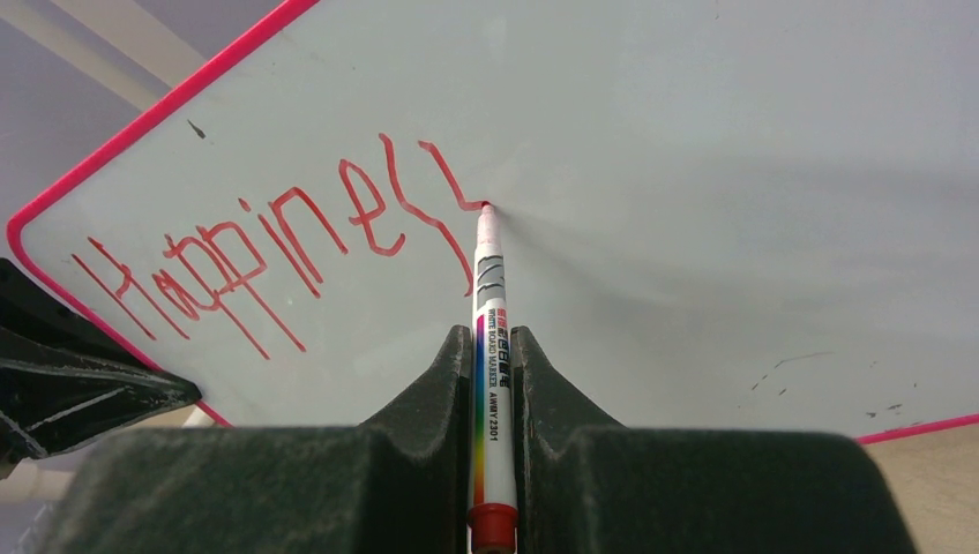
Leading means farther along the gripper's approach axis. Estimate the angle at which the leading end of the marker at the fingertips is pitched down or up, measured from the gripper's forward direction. 13 deg down
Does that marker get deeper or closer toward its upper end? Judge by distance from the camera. deeper
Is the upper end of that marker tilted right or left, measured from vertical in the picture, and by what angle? 1 deg left
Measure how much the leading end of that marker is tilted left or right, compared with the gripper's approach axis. 1 deg left
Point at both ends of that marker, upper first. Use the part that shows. <490, 204> and <494, 553>
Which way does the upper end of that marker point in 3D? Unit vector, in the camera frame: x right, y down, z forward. [0.00, -0.54, 0.84]
